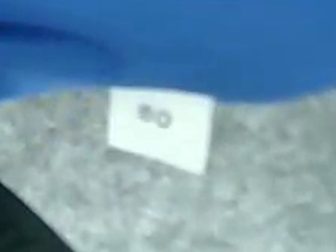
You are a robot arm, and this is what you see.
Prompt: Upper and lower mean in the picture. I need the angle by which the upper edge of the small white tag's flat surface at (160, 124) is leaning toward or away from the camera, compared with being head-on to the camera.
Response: Toward the camera by 34 degrees

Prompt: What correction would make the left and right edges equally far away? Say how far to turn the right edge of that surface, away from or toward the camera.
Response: Turn it toward the camera by 20 degrees

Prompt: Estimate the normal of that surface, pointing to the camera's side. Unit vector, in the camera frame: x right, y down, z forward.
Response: (0.29, 0.54, -0.79)

